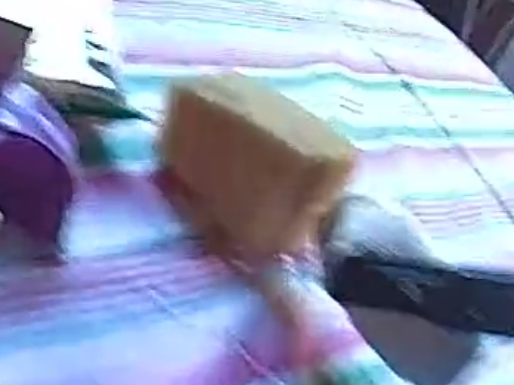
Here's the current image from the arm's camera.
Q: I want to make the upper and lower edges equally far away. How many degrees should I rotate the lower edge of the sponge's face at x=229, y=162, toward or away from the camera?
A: Turn it 7° toward the camera
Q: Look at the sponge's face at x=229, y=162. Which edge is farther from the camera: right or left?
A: The left edge
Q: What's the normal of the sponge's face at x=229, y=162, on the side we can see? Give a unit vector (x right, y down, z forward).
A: [-0.51, 0.12, -0.85]
